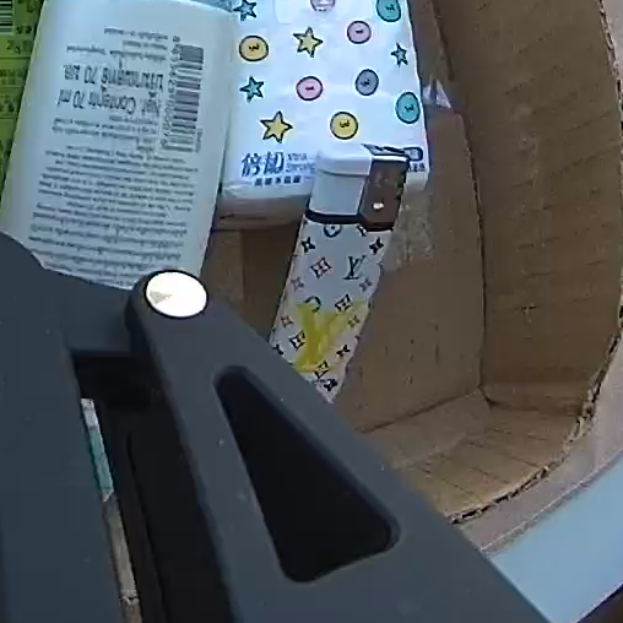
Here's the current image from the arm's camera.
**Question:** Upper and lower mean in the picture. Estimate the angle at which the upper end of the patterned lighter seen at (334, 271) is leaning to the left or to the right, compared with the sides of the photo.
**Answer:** 14 degrees to the right

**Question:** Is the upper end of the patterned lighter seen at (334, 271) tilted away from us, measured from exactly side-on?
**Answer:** Nope

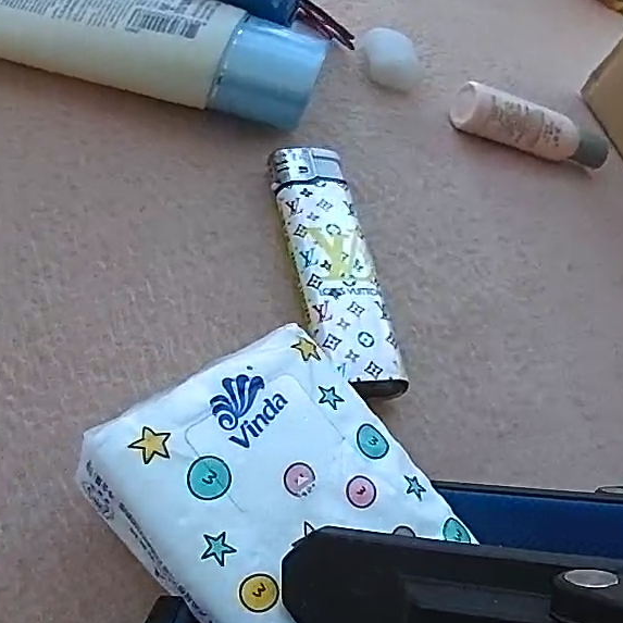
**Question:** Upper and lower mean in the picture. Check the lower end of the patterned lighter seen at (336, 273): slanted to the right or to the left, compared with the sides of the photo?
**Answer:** To the right

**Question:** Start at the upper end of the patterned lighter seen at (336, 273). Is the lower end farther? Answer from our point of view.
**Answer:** Nope

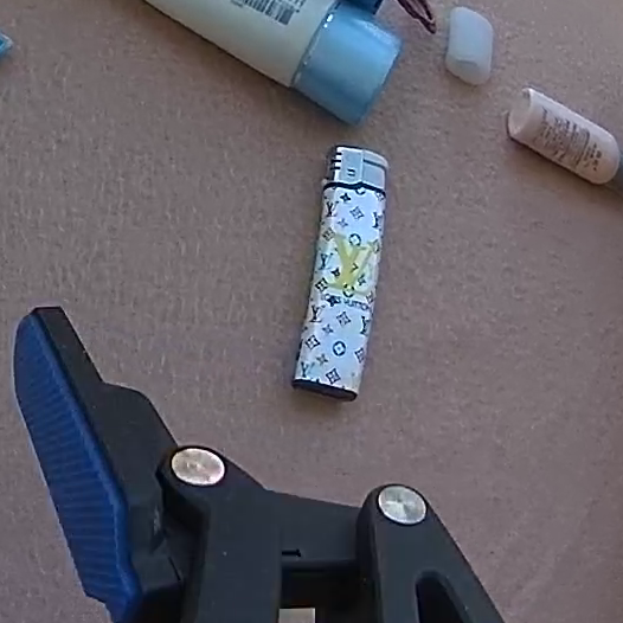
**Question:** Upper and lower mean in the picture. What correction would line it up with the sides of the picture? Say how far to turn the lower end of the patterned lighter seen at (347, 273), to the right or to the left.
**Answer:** Turn it 6 degrees to the right

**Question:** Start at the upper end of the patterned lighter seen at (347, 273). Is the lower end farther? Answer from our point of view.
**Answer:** Nope

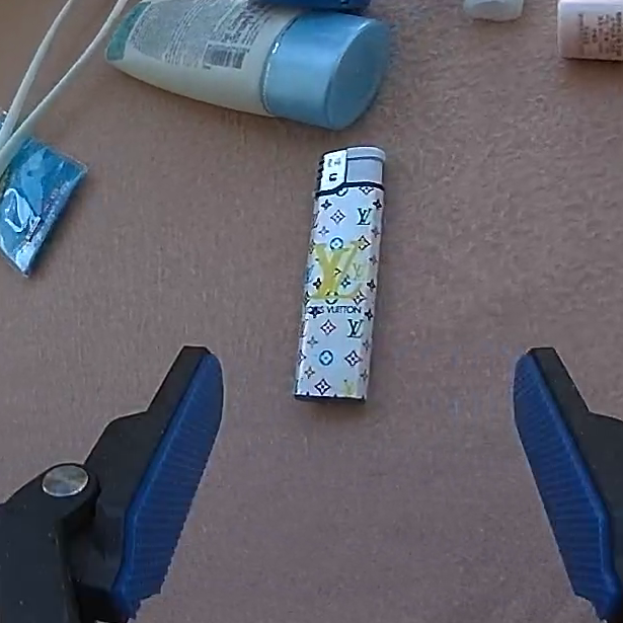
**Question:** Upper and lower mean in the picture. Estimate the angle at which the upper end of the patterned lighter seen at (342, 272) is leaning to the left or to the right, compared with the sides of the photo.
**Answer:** 6 degrees to the right

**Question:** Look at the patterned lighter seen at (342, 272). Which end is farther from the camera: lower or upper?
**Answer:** The upper end

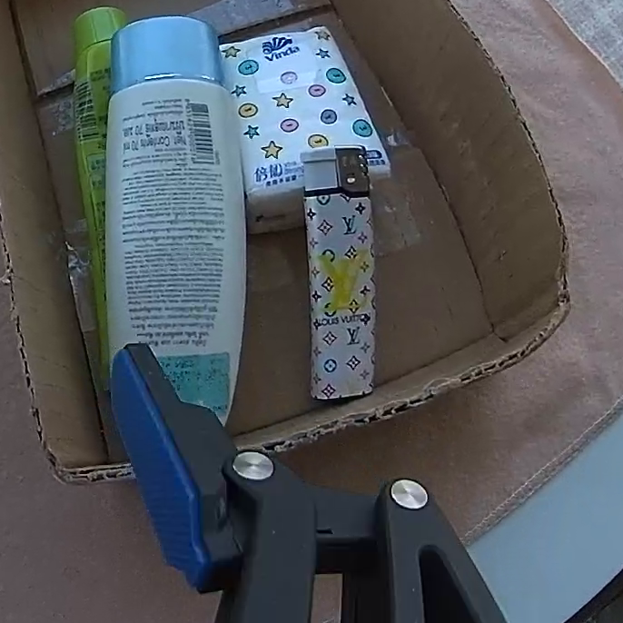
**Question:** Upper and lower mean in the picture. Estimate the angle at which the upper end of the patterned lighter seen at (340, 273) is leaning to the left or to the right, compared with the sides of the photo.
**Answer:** 2 degrees to the left

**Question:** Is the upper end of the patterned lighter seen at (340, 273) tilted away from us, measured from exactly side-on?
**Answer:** Nope

